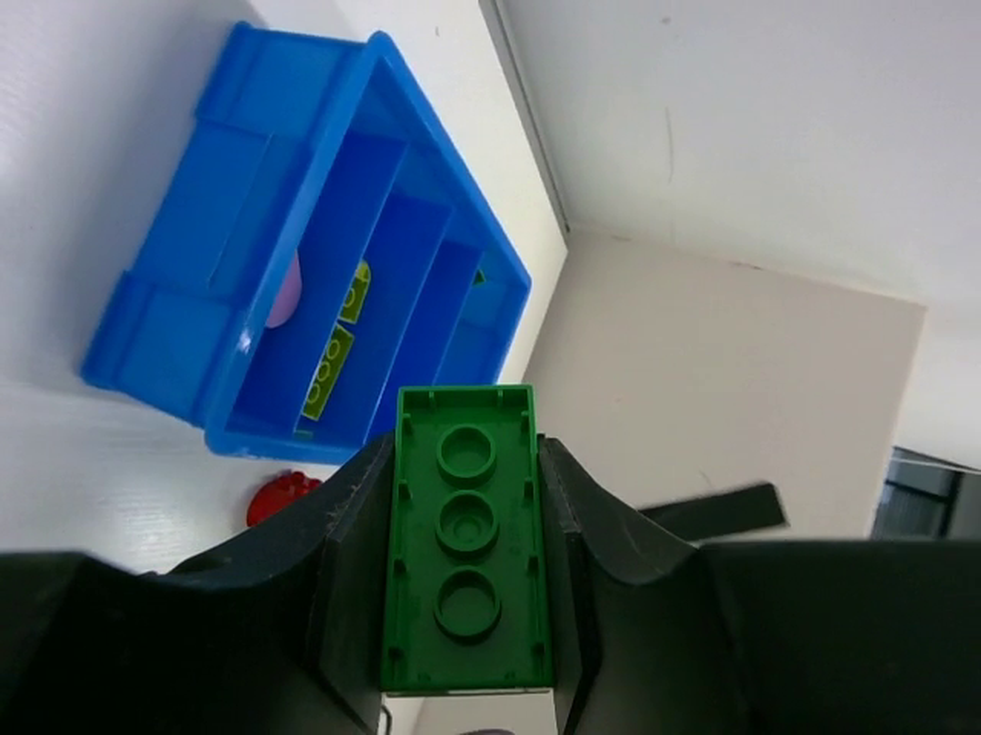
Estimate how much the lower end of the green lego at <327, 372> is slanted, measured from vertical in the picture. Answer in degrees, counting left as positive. 23
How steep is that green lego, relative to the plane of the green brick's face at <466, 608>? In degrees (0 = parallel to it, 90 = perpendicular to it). 24 deg
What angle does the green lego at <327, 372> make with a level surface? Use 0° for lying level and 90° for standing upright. 0 deg
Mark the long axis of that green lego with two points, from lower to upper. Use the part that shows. <308, 418> and <346, 328>
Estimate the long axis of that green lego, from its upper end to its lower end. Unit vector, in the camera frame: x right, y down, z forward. x=-0.35, y=0.93, z=-0.16
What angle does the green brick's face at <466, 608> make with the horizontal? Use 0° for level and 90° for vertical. 87 deg
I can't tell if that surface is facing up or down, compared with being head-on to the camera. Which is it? up
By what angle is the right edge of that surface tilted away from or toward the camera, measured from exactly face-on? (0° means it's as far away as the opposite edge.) 3 deg toward the camera
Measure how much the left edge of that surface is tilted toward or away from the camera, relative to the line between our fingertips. 1 deg away from the camera
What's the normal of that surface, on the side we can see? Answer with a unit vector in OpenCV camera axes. x=-0.02, y=-0.59, z=-0.81
